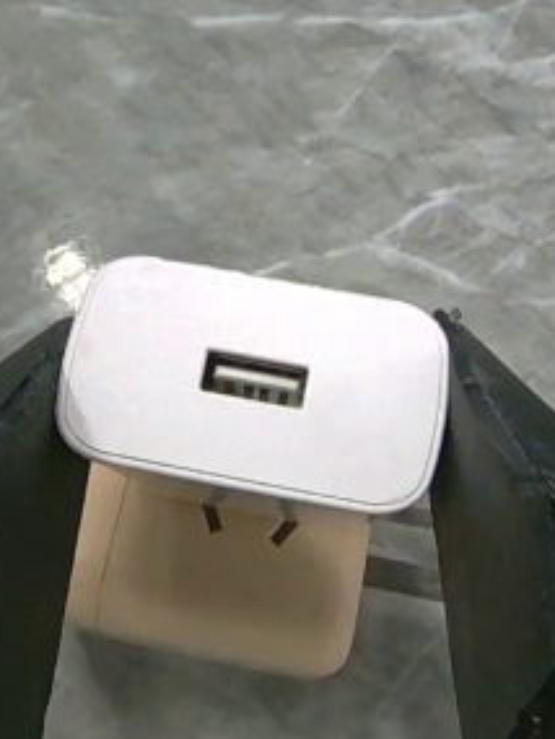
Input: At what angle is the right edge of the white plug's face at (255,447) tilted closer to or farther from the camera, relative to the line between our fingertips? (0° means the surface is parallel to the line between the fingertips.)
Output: 2° farther
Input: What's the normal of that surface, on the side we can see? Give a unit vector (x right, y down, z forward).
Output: x=0.01, y=-0.14, z=-0.99
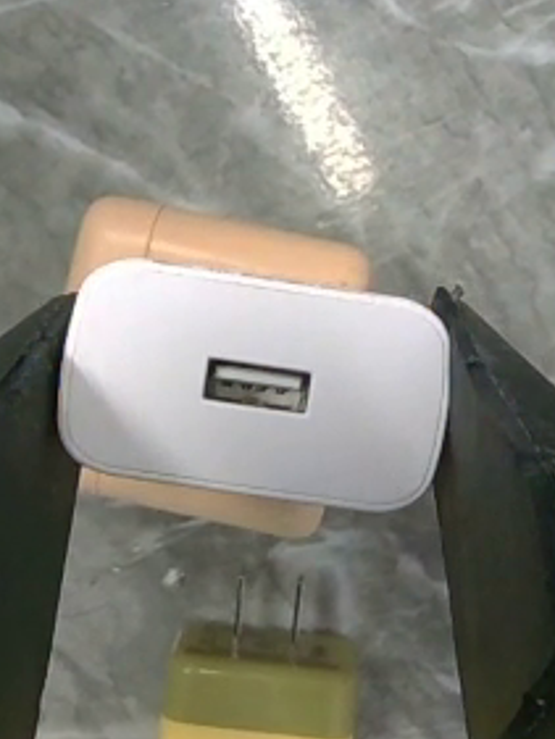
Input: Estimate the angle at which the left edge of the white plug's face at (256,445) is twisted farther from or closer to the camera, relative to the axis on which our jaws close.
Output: 2° closer
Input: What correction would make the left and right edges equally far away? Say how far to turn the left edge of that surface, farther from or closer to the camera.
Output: 0°
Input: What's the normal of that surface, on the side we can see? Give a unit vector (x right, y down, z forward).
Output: x=0.02, y=0.04, z=-1.00
